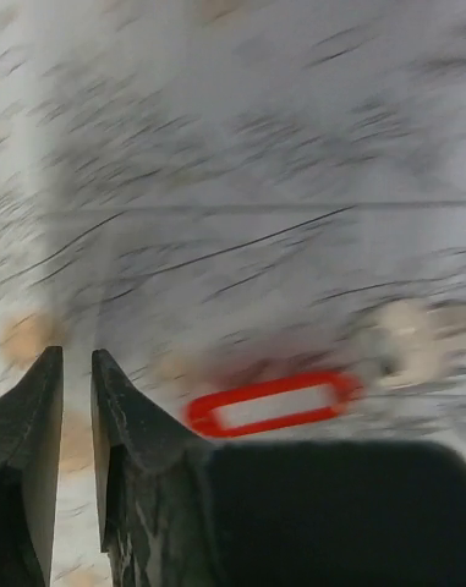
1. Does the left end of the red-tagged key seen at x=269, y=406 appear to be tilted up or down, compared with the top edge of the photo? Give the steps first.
Ends: left x=186, y=422; right x=361, y=388
Result: down
